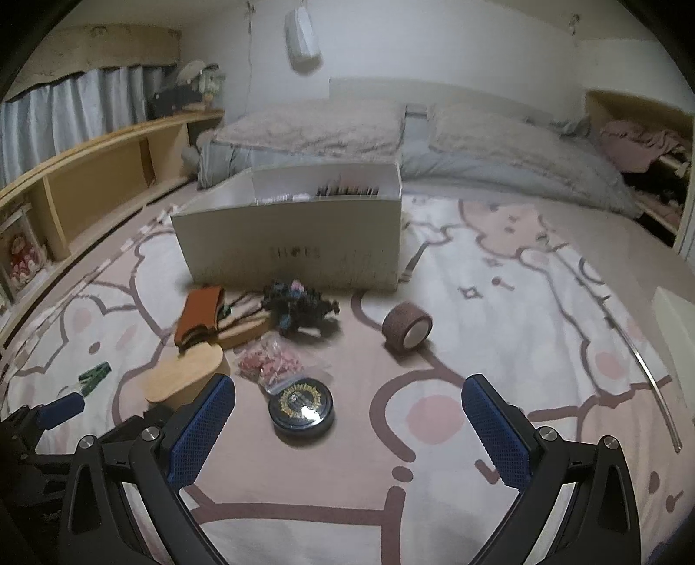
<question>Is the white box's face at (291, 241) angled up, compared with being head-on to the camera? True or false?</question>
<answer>False</answer>
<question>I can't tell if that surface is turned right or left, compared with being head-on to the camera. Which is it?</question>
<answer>Left</answer>
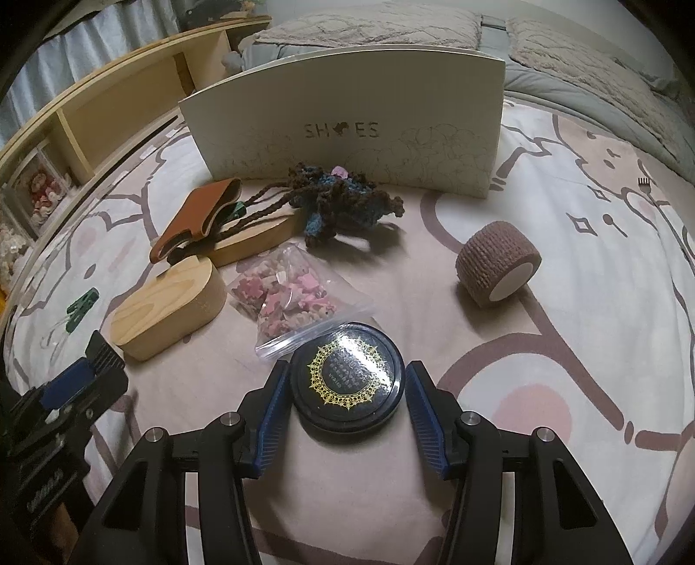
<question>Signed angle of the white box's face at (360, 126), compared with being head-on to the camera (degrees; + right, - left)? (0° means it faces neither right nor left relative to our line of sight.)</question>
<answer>-19</answer>
